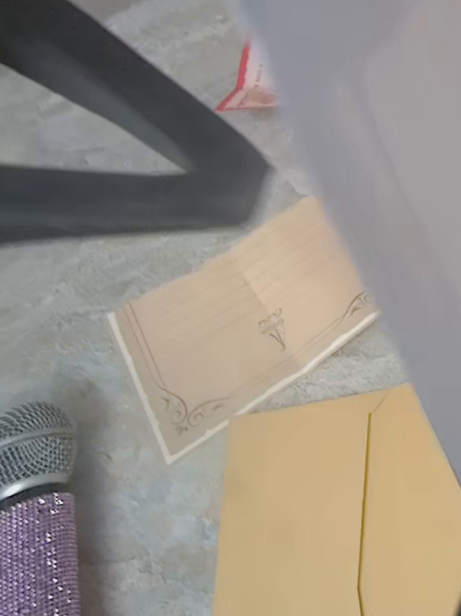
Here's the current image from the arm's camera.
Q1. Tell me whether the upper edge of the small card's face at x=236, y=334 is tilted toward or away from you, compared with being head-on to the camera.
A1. away

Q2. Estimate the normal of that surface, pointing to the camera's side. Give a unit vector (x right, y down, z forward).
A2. x=-0.24, y=-0.44, z=-0.86

